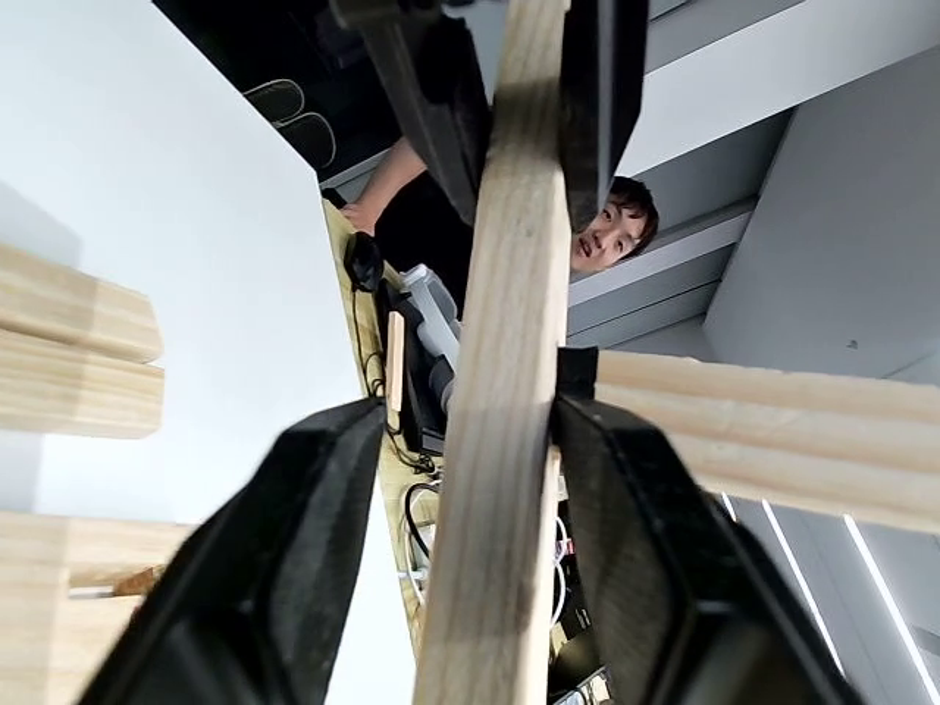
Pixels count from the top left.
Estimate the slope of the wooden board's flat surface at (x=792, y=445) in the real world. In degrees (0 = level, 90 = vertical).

72°.

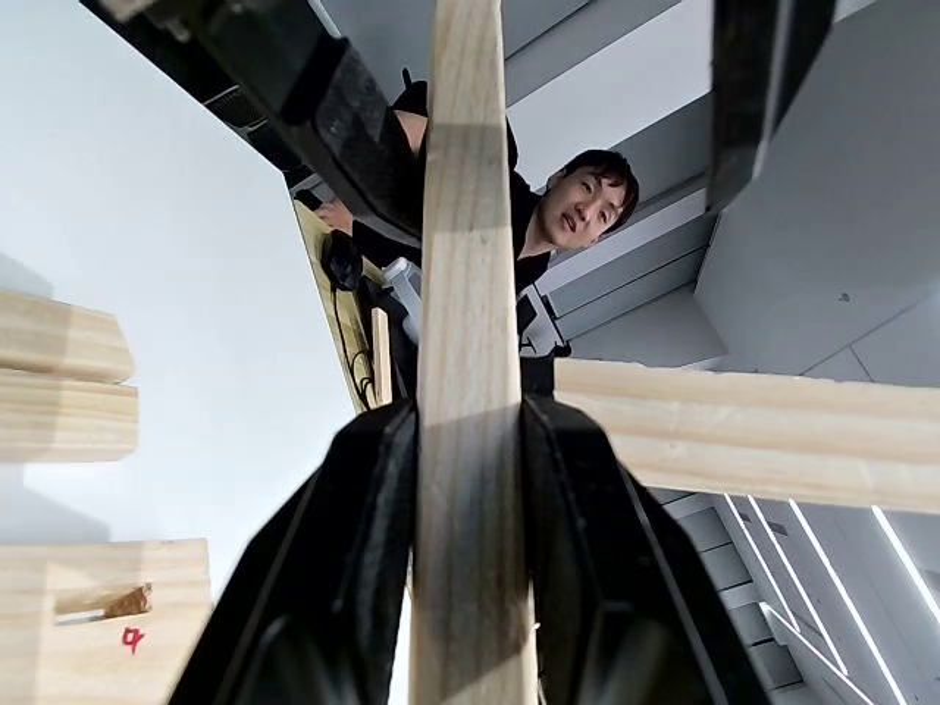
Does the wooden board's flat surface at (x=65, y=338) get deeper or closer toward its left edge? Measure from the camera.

Closer.

